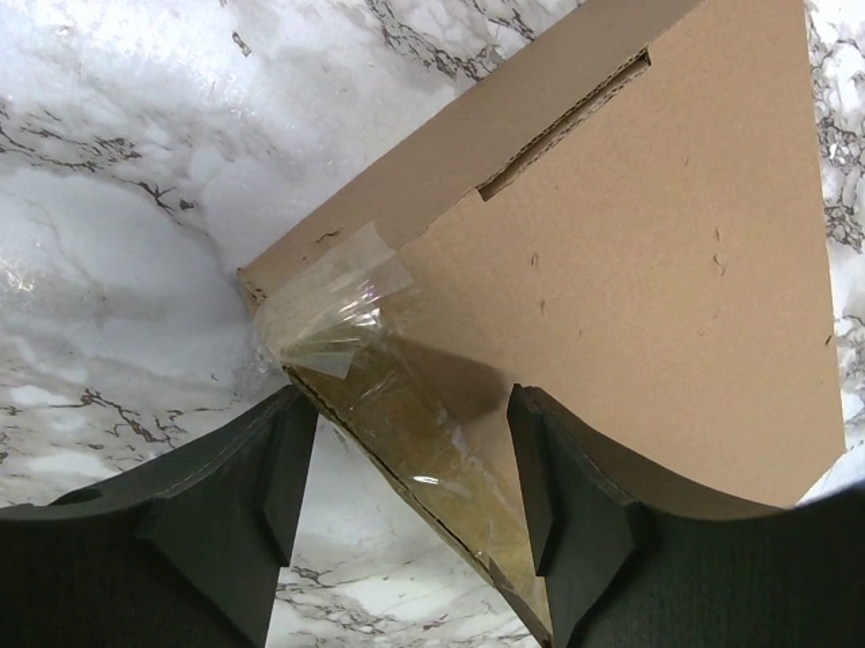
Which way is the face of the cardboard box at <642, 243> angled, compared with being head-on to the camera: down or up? down
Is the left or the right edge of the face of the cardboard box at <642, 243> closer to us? the left edge
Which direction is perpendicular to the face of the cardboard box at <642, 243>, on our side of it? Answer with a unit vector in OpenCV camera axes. x=0.45, y=0.32, z=-0.83
